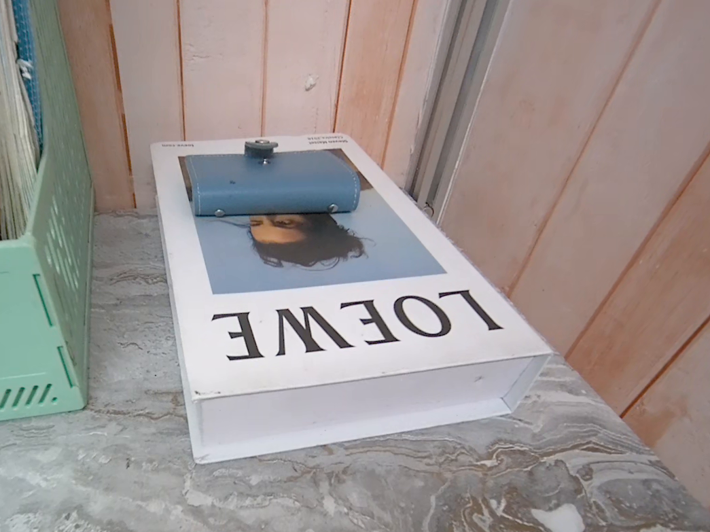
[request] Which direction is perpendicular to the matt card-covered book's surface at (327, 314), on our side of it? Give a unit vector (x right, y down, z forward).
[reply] x=0.18, y=-0.84, z=-0.51
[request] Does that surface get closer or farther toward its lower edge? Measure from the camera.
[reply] Closer.
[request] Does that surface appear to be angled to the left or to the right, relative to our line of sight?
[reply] Right.
